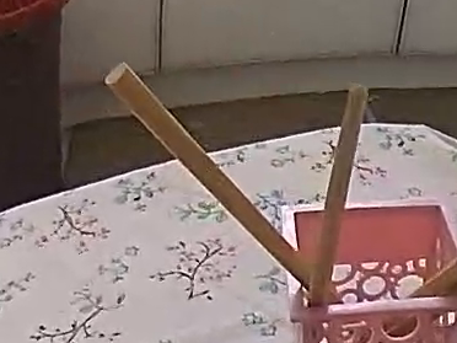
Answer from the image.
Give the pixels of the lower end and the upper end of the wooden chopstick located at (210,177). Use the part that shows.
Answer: (313,283) and (112,70)
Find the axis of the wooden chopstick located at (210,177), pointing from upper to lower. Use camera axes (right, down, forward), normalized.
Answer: (0.59, 0.62, 0.52)
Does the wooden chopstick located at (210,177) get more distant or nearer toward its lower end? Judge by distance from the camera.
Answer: More distant.
